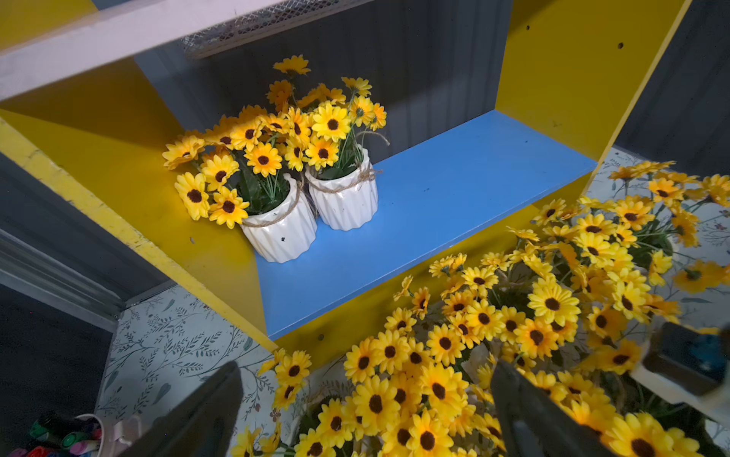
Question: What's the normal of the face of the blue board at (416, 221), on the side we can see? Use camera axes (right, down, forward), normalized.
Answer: [-0.18, -0.64, -0.75]

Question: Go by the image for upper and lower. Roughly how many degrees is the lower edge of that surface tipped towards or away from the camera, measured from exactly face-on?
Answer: Towards the camera by 41 degrees

